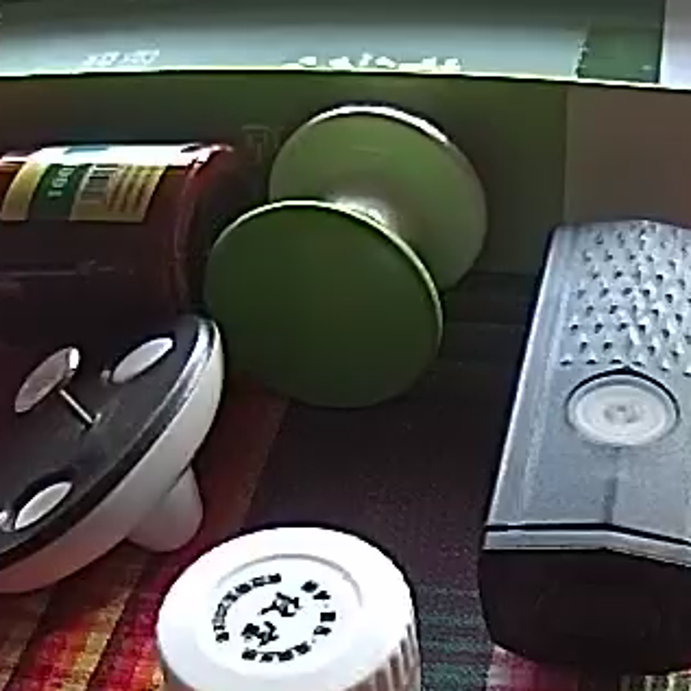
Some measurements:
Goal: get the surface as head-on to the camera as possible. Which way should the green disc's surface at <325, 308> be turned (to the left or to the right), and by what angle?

Turn it to the right by 21 degrees

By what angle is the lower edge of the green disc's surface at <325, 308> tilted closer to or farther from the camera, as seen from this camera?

Farther from the camera by 33 degrees

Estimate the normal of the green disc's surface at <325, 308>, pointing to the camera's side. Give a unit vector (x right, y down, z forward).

x=-0.29, y=0.54, z=-0.79

